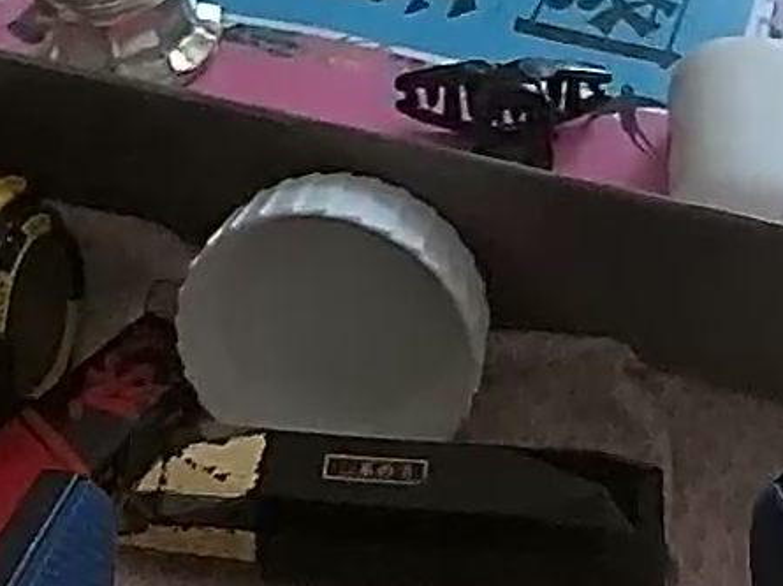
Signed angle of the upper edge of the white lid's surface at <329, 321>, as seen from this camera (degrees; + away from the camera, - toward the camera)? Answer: -26
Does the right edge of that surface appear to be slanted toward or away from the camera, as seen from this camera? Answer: Toward the camera.
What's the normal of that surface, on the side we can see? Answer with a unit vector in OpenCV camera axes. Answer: x=-0.16, y=0.41, z=-0.90
